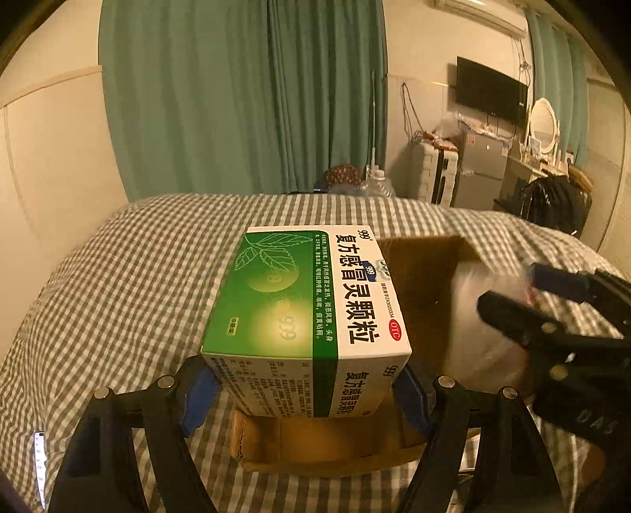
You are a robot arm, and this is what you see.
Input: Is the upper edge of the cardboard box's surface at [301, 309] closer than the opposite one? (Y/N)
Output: N
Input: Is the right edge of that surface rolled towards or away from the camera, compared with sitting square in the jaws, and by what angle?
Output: Towards the camera by 3°.
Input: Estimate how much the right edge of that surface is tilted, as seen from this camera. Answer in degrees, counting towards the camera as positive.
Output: 3
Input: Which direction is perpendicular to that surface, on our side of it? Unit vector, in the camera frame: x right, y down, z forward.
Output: (-0.01, -0.78, -0.62)
